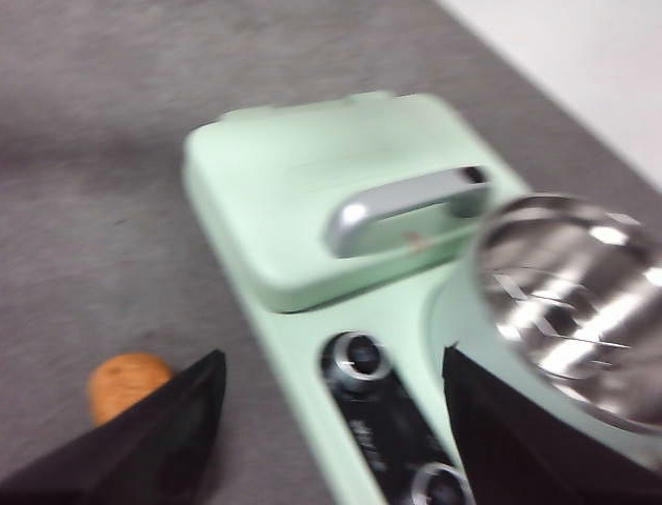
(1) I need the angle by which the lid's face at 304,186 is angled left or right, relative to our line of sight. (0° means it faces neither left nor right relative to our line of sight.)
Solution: 12 degrees right
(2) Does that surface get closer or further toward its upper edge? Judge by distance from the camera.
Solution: further
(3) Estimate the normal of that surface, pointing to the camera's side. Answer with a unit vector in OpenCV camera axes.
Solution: [0.19, -0.61, -0.77]
